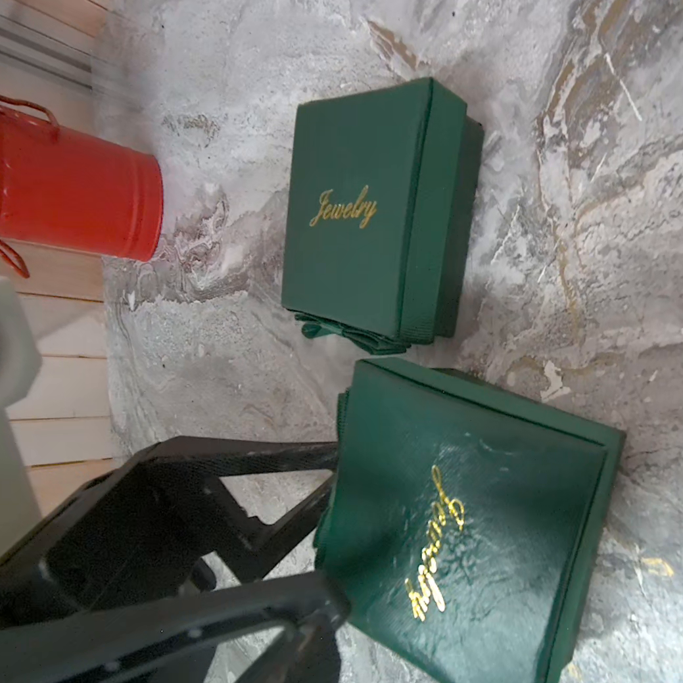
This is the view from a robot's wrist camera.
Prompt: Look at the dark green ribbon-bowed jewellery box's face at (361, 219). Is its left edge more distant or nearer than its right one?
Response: More distant.

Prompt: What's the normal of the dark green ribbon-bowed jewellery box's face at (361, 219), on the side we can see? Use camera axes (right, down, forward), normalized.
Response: x=-0.83, y=-0.05, z=-0.55

